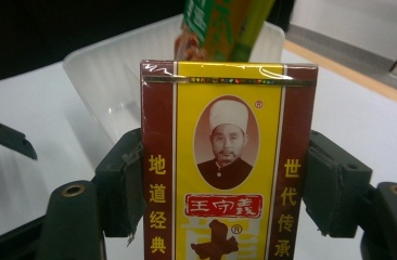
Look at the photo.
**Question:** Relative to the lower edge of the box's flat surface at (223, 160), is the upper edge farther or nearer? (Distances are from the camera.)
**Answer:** Nearer

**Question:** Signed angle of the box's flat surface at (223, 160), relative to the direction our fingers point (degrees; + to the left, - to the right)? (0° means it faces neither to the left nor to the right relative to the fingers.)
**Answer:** 1

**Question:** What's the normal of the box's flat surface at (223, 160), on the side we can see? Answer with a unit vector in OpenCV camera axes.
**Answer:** [-0.01, 0.17, -0.99]

